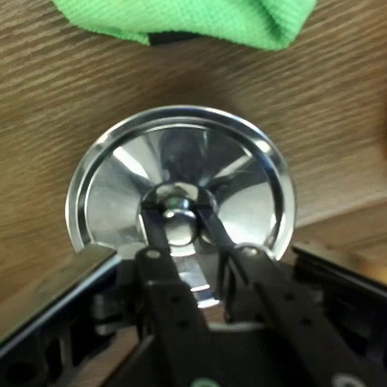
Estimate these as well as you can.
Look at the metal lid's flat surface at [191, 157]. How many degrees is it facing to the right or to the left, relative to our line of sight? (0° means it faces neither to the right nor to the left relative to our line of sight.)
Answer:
right by 6 deg
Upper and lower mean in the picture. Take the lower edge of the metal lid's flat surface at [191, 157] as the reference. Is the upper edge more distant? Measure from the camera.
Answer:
no
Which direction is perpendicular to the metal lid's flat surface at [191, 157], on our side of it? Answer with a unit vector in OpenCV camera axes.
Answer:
(0.10, 0.38, -0.92)
